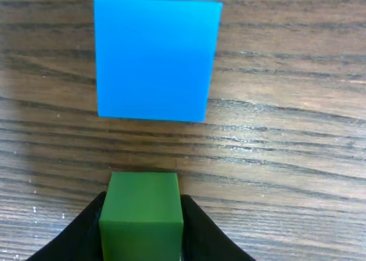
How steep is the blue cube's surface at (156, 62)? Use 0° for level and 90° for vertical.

4 degrees

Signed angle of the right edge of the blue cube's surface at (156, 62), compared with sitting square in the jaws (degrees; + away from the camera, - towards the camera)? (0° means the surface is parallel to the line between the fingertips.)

-2

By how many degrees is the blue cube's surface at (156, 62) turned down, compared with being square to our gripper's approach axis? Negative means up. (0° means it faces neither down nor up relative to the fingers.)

-9

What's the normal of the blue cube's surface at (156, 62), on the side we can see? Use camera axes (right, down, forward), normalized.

(0.11, 0.33, -0.94)

